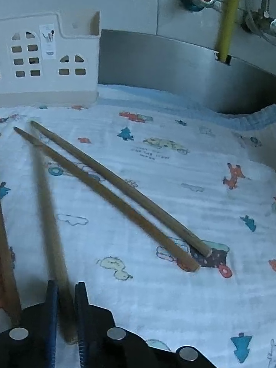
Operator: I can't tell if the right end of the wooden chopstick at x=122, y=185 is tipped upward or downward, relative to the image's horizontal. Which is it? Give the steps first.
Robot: Ends: right x=209, y=256; left x=29, y=123
Result: Down.
